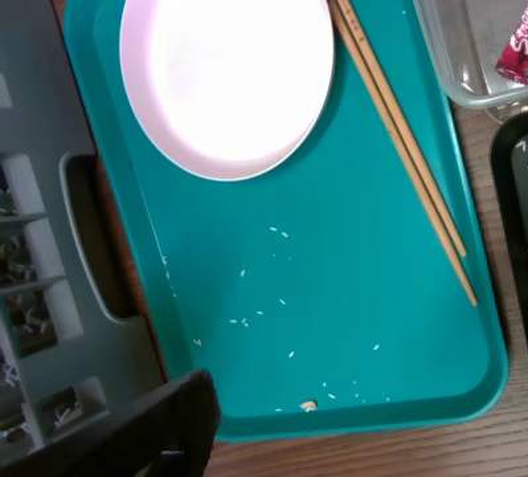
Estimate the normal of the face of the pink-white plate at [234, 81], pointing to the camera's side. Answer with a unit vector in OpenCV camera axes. (-0.58, 0.14, -0.80)
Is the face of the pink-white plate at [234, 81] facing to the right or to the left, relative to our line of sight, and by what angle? left by 39 degrees
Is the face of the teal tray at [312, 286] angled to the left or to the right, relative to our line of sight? left
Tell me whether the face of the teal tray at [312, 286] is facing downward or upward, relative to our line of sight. down
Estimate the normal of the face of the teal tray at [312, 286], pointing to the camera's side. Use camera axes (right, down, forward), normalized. (-0.58, 0.16, -0.80)
